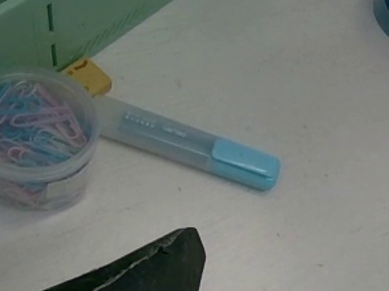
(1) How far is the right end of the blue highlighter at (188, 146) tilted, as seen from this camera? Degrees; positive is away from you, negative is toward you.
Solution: -3
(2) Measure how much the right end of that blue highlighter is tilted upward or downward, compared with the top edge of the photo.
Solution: Down by 20 degrees.
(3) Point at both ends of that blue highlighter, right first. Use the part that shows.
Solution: (277, 178) and (89, 110)
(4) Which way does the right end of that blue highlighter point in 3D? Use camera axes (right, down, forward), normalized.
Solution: x=0.94, y=0.34, z=-0.04
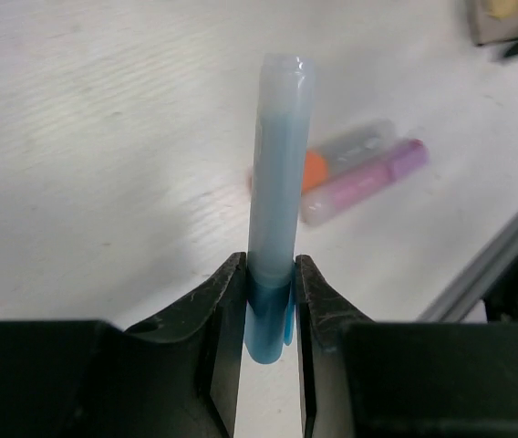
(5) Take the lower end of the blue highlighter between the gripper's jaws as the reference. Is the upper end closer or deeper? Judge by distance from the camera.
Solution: Closer.
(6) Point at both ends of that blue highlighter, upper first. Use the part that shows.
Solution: (287, 54) and (266, 363)
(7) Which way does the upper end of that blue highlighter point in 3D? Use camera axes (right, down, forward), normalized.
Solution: x=0.04, y=-0.93, z=-0.37
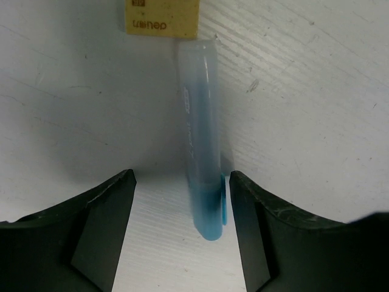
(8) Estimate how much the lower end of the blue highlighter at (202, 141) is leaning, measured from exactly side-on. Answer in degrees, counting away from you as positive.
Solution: 20
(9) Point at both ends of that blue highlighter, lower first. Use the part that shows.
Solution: (210, 240) and (195, 40)
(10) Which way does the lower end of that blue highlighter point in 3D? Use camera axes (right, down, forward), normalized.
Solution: x=0.08, y=0.95, z=0.31
